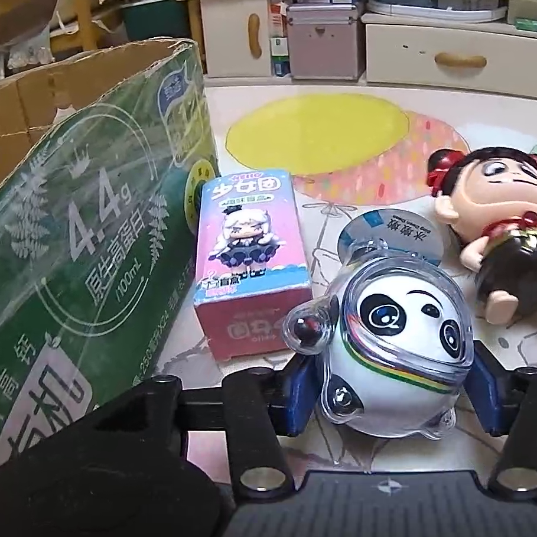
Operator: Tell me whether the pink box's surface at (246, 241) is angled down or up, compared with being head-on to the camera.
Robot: up
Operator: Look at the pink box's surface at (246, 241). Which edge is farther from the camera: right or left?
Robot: the left edge
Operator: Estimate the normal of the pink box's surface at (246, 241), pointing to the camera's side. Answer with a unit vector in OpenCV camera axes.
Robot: [-0.16, -0.71, -0.69]
